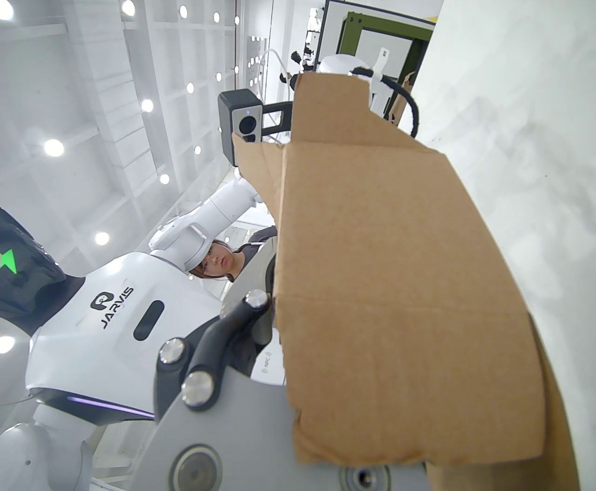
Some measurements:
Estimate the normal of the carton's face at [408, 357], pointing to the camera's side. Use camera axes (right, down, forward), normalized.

[0.05, -0.34, -0.94]

